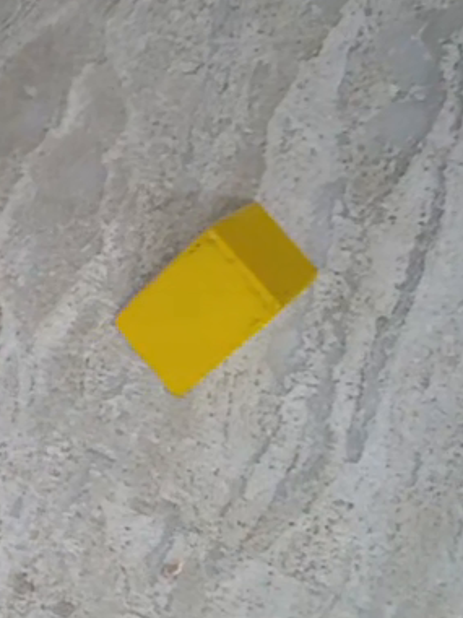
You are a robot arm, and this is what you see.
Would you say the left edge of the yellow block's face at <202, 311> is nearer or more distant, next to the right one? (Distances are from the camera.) more distant
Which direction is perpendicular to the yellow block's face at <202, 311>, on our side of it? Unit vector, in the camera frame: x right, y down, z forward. [-0.26, 0.20, -0.95]
